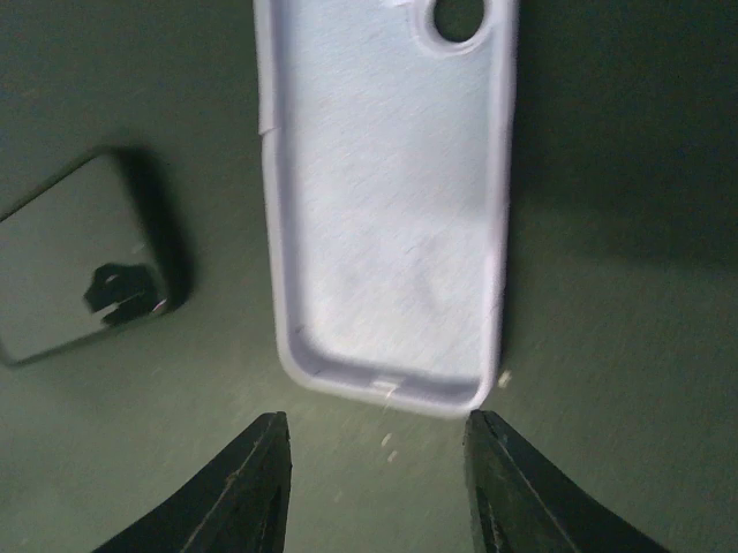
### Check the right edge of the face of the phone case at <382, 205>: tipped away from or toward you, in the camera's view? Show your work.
Normal (right, down, forward): (-0.41, 0.22, -0.88)
Result: Toward me

